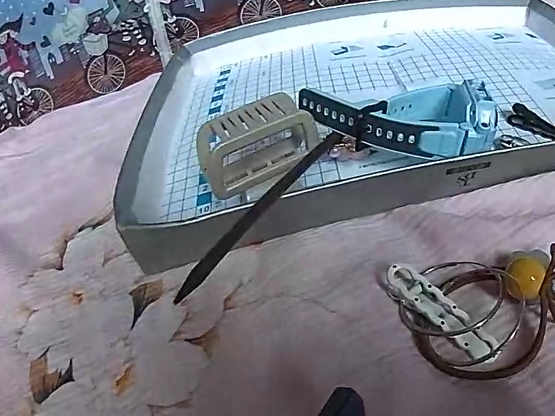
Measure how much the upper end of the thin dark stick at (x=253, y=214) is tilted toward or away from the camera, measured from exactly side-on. 46° away.
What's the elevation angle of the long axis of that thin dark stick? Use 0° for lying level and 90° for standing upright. 9°.
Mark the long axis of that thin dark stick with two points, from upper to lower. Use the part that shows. (x=340, y=131) and (x=175, y=303)
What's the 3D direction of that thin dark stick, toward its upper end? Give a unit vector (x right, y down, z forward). (0.49, -0.50, 0.71)
